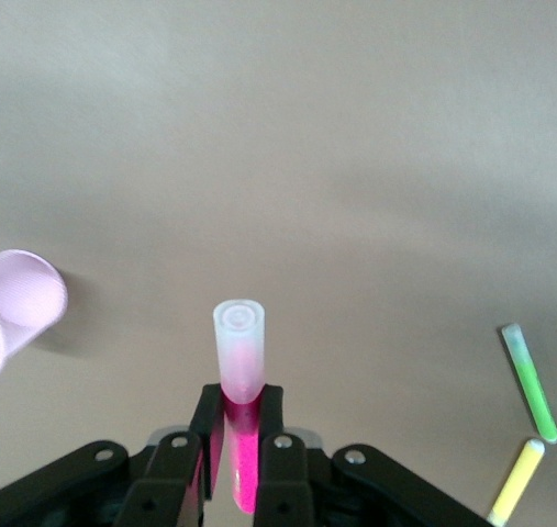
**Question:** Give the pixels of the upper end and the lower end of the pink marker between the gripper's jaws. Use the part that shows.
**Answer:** <241, 299> and <244, 513>

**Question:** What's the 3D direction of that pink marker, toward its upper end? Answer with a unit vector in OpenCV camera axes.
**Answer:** x=0.03, y=-0.87, z=-0.49

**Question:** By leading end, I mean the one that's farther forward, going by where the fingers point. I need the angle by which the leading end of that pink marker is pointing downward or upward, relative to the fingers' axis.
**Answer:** downward by 65 degrees

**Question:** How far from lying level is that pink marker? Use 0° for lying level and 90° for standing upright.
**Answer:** 12 degrees

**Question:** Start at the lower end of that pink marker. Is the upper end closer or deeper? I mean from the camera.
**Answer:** closer

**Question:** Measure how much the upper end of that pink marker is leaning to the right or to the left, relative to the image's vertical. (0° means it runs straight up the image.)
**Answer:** to the left by 1 degree

